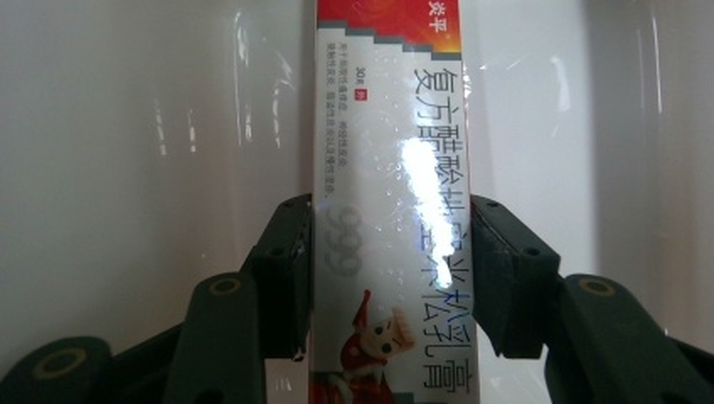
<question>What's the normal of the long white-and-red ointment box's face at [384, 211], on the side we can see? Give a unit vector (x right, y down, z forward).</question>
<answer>(0.00, -0.16, -0.99)</answer>
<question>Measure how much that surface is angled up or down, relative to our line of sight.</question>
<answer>8° up</answer>
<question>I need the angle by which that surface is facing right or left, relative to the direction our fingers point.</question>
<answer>1° left</answer>
